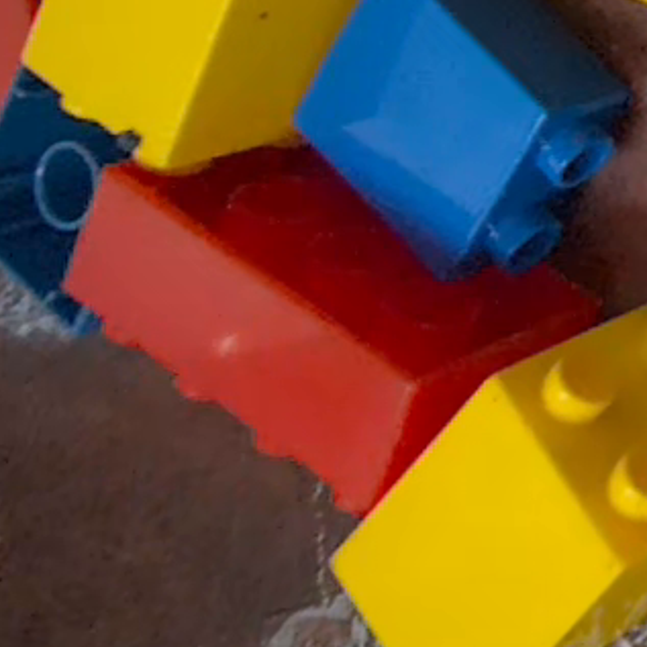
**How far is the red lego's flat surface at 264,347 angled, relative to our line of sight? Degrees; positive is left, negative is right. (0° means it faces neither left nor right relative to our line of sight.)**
54

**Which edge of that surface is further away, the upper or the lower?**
The lower edge

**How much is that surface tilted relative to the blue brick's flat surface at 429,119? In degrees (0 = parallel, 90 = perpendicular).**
1 degree

